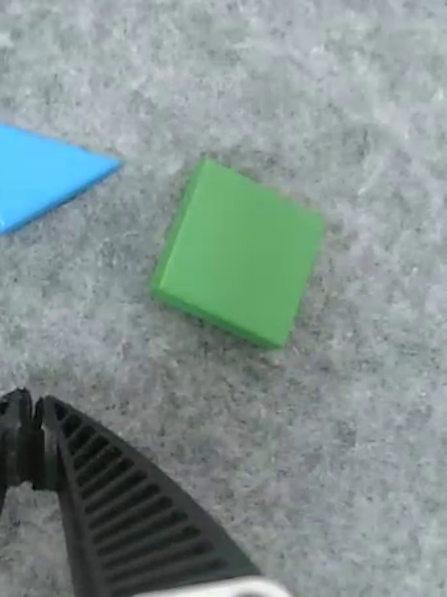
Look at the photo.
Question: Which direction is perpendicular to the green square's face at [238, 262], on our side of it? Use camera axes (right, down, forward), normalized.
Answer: (0.43, -0.13, -0.89)

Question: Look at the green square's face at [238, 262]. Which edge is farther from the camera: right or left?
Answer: The right edge.

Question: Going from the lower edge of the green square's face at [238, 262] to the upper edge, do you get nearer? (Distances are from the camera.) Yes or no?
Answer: No.

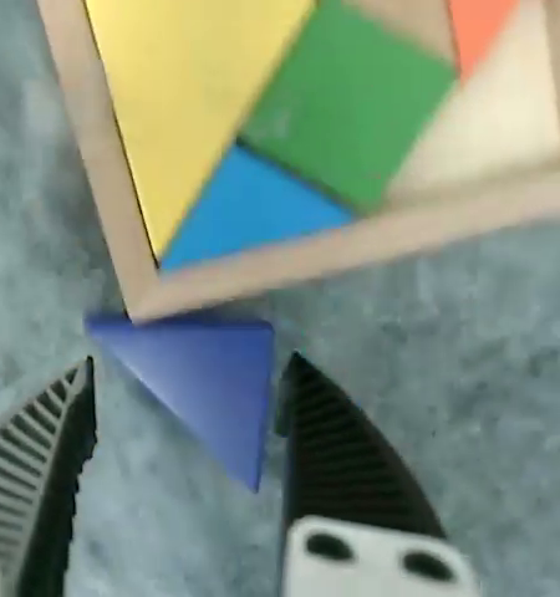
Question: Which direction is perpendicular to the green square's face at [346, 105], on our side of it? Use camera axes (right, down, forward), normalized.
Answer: (0.20, 0.23, -0.95)

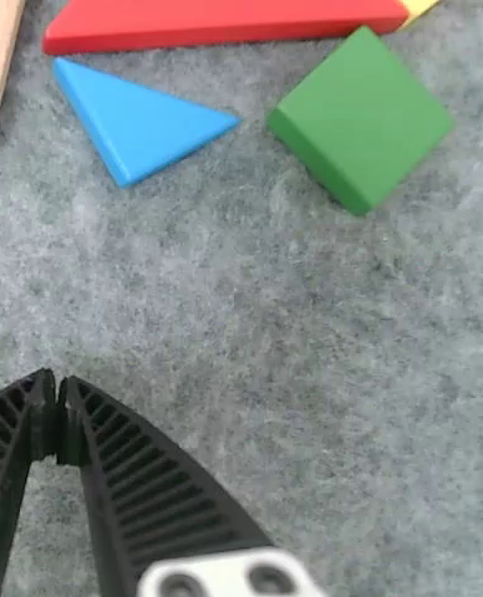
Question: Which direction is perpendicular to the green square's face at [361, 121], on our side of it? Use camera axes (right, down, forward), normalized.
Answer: (0.31, 0.01, -0.95)

